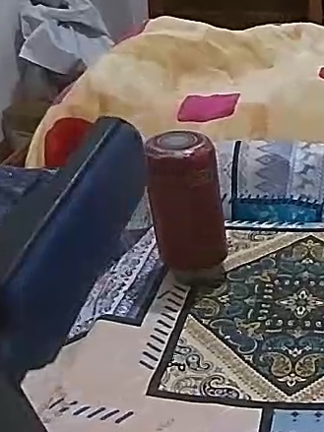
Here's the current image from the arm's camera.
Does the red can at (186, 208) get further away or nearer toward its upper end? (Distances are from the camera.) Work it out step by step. Ends: upper (176, 130); lower (199, 285)
Axis, lower to upper (right, down, forward): [-0.12, -0.88, -0.46]
Result: Nearer.
